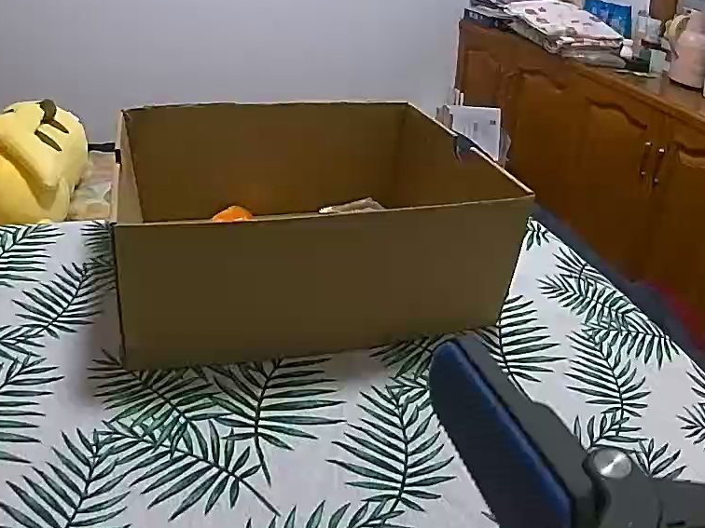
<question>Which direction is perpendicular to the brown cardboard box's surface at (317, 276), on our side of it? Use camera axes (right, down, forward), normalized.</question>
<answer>(0.33, 0.57, -0.75)</answer>
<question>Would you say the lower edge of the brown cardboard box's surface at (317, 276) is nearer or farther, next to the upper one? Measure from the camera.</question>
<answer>Farther</answer>
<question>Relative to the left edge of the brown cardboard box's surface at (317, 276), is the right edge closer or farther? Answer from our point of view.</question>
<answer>Farther</answer>
